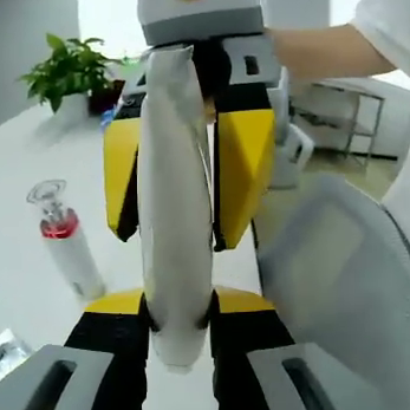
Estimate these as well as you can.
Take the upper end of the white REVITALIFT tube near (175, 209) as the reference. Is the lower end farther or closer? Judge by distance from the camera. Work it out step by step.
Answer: Ends: lower (182, 369); upper (167, 48)
Axis, upper to lower (right, down, forward): (0.01, 0.95, 0.31)
Result: Farther.
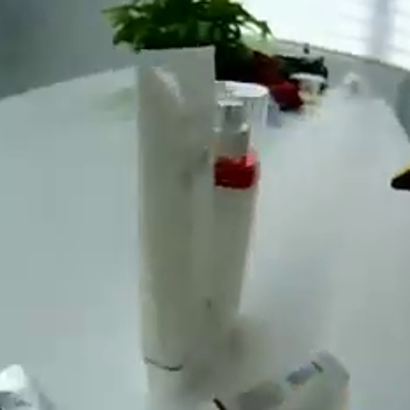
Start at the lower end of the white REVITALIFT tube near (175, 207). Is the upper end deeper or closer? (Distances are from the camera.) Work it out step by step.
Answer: Ends: upper (182, 47); lower (168, 370)
Axis, lower to upper (right, down, forward): (0.08, -0.90, -0.43)
Result: Closer.
